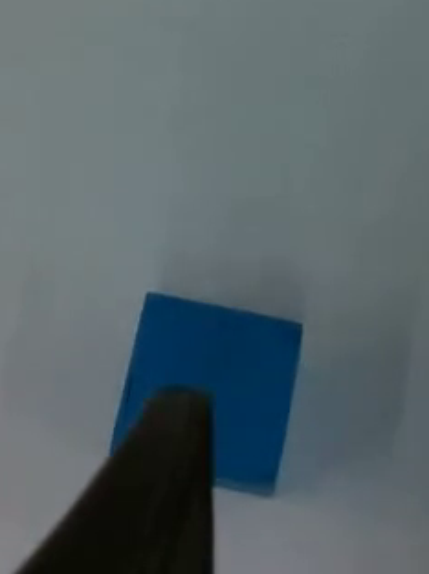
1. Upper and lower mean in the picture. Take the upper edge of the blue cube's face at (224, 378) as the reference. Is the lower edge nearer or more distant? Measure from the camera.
nearer
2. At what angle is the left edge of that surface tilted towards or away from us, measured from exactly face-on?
2° away from us
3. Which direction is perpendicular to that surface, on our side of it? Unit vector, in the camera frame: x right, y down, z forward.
(-0.04, -0.26, -0.97)
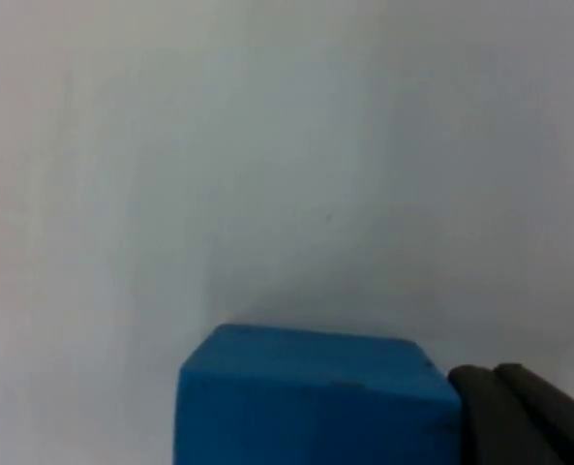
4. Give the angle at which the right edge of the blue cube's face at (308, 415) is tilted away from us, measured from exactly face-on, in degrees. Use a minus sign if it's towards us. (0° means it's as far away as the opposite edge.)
-3
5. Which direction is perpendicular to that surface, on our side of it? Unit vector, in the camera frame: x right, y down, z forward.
(-0.08, -0.05, -1.00)
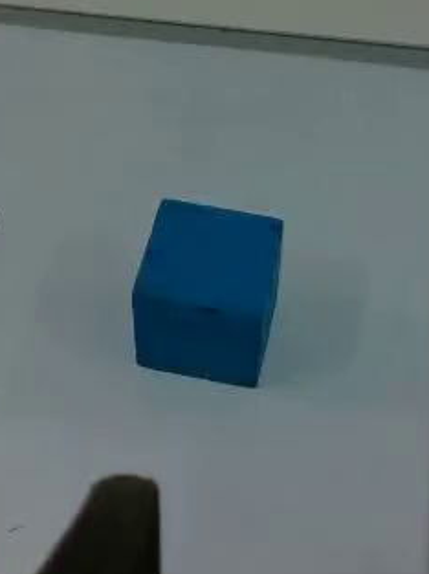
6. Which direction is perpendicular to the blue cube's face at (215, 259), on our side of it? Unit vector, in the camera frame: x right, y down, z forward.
(0.03, -0.62, -0.78)
